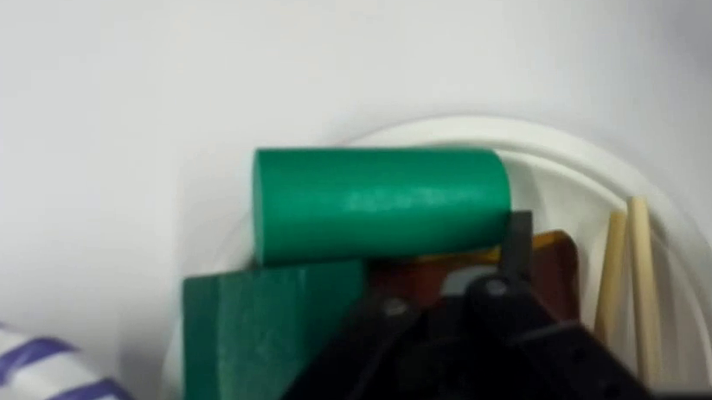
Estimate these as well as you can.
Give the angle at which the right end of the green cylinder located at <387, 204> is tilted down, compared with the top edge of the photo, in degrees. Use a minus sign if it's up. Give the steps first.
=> Ends: right <509, 195>; left <253, 214>
Result: -4
